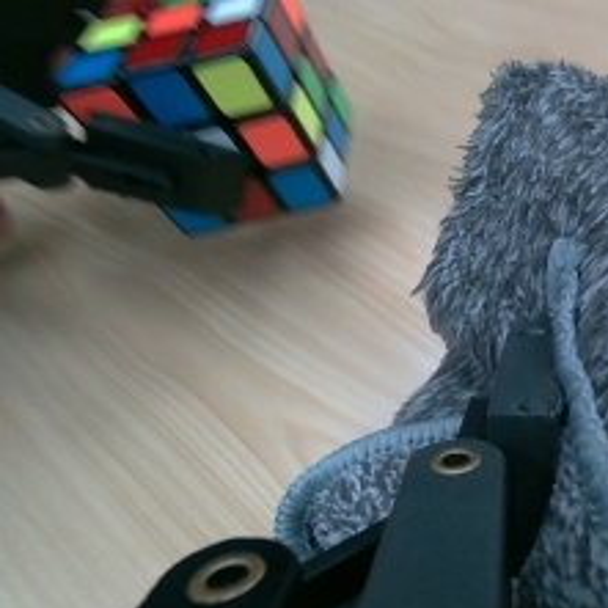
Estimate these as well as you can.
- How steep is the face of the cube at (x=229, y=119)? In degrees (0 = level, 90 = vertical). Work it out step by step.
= Normal (right, down, forward): [-0.10, 0.71, -0.70]
Up: [-0.40, -0.64, -0.66]
Result: 88 deg
